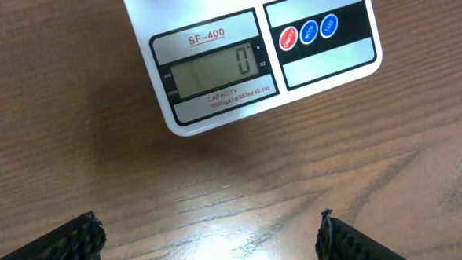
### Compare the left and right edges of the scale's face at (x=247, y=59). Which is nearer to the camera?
The left edge.

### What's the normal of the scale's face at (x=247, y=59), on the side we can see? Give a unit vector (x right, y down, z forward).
(0.21, 0.03, -0.98)

